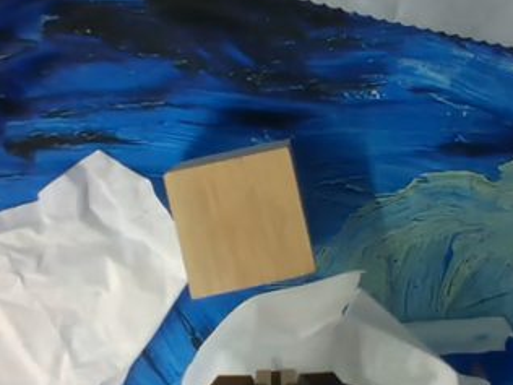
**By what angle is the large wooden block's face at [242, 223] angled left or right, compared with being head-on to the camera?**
Left by 3 degrees.

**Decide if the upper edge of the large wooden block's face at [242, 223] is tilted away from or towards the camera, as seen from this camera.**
Towards the camera.

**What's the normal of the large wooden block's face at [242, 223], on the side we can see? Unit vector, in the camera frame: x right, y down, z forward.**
(-0.04, 0.13, -0.99)

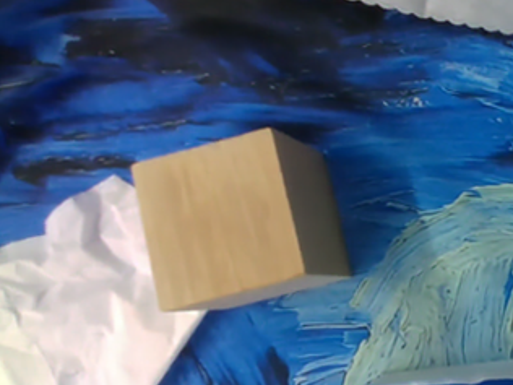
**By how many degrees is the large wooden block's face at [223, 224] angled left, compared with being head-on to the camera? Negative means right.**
26

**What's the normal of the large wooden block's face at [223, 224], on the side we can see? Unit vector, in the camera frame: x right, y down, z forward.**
(-0.40, -0.14, -0.91)

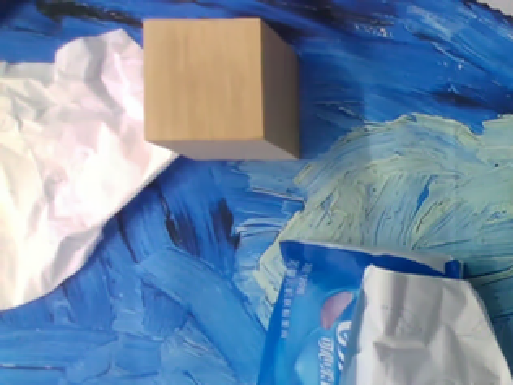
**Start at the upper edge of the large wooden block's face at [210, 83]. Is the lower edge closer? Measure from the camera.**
Yes.

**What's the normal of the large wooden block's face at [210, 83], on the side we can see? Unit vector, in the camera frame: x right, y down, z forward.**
(-0.33, -0.11, -0.94)

